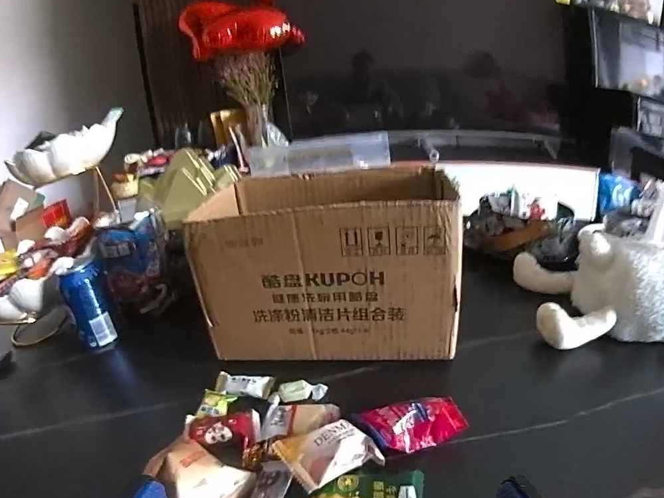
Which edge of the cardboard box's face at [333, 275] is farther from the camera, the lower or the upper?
The lower edge
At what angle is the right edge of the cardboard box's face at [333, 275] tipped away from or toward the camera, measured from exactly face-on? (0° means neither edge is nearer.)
8 degrees toward the camera
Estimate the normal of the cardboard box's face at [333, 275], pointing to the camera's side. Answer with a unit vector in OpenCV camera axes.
(-0.13, 0.38, -0.91)
